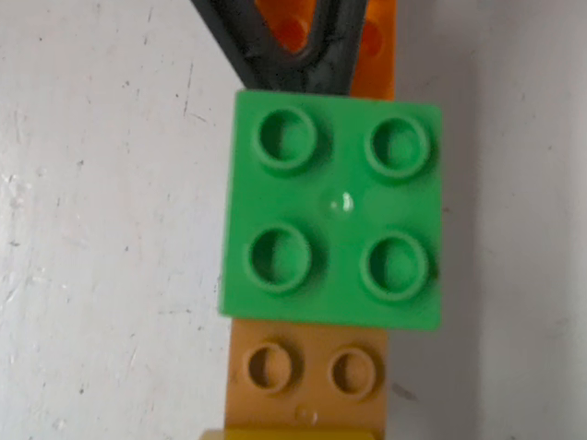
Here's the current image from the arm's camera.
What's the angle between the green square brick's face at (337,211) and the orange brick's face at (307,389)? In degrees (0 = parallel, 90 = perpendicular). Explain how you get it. Normal (right, down, forward): x=0.01, y=-0.11, z=-0.99
Other normal: x=0.00, y=0.09, z=-1.00
Result: 11 deg
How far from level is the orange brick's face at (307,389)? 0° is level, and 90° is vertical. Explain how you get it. Normal (right, down, forward): x=0.00, y=0.09, z=-1.00
Up: x=0.06, y=-0.16, z=-0.99
Result: 14 deg
